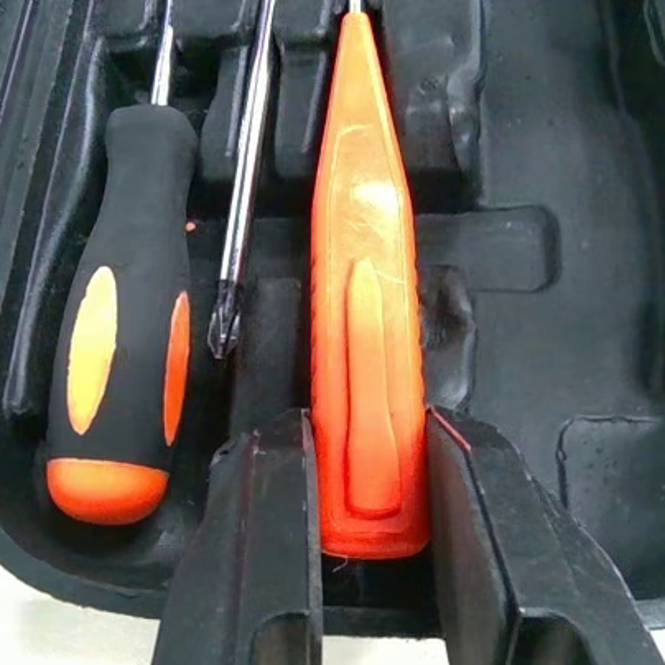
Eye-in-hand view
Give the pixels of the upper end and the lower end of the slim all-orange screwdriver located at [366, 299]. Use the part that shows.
[353, 12] and [378, 559]
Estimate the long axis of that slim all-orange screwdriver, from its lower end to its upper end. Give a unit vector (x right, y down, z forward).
x=-0.02, y=-0.87, z=0.49
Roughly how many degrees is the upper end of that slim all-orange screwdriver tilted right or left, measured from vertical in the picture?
3 degrees left
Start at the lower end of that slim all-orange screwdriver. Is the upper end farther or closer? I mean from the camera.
farther
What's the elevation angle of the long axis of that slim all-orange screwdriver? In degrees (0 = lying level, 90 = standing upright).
13 degrees
